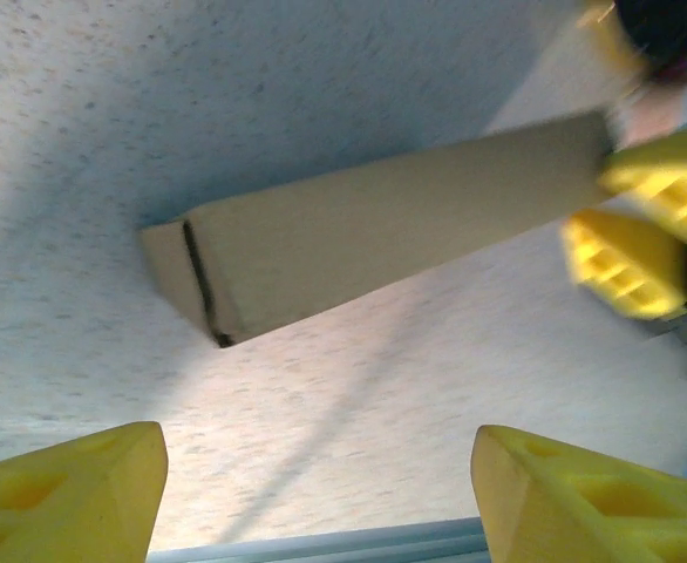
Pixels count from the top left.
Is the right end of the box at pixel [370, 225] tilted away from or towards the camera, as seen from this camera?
away from the camera
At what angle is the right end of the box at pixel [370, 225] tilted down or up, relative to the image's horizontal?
18° up
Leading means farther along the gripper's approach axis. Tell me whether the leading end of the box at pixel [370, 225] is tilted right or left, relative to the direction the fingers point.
right
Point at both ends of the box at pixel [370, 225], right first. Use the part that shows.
[613, 146] and [160, 294]
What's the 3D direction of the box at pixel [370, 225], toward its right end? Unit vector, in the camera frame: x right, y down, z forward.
x=0.83, y=-0.31, z=0.45
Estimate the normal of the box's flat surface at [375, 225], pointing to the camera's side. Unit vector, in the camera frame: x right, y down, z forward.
x=0.43, y=-0.17, z=-0.89
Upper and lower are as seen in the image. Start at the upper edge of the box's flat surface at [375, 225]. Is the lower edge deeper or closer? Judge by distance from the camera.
closer
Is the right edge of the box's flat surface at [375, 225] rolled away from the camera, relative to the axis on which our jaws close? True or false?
true
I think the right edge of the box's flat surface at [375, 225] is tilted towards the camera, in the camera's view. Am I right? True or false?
false
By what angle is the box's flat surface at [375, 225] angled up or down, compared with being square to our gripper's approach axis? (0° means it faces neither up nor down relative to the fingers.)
37° up
